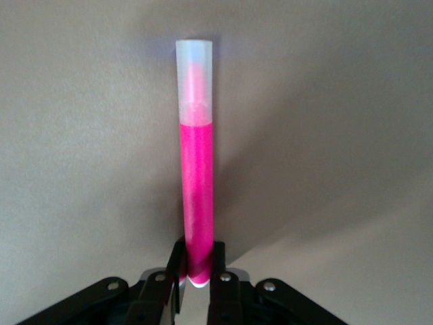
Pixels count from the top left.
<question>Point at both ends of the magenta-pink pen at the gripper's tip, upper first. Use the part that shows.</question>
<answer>(194,40) and (200,287)</answer>
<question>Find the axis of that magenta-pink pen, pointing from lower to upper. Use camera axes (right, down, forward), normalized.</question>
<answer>[0.01, -0.94, -0.35]</answer>
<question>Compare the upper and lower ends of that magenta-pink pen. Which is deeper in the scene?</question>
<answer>the lower end</answer>
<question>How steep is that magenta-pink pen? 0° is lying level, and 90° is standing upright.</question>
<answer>0°</answer>
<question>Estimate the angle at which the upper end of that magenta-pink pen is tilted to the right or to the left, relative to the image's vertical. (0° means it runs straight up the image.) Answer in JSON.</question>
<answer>{"direction": "left", "degrees": 1}</answer>
